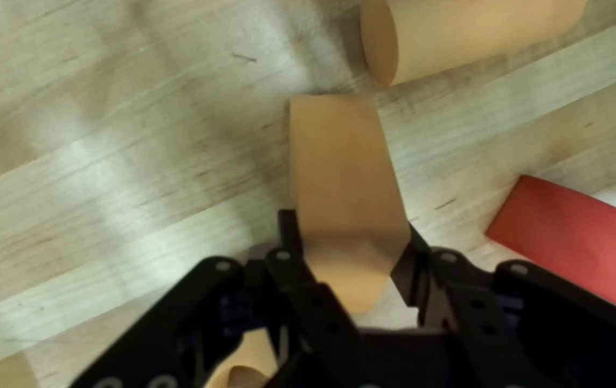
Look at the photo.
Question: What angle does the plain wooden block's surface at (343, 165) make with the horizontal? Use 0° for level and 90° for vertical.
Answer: 47 degrees.

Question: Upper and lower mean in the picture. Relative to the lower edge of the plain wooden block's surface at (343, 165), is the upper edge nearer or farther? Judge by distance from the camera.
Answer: Farther.

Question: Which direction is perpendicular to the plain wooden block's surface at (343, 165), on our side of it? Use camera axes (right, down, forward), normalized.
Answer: (0.02, -0.54, -0.84)

